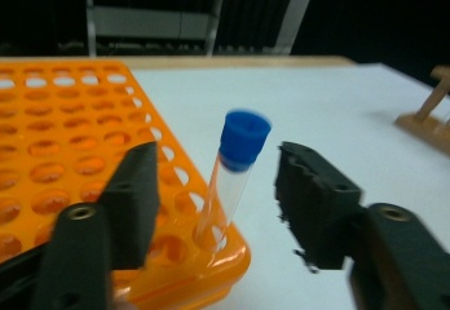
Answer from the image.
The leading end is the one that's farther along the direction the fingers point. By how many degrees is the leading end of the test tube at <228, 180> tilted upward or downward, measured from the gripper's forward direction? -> Down by 67 degrees.
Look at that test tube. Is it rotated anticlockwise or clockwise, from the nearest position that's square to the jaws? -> Clockwise.
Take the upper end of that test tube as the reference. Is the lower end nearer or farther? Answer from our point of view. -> Farther.
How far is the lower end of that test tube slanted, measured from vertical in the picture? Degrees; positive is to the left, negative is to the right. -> 19
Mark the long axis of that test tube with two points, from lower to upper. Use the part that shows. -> <205, 250> and <251, 111>
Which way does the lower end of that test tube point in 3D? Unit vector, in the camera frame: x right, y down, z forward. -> [-0.22, 0.75, 0.62]
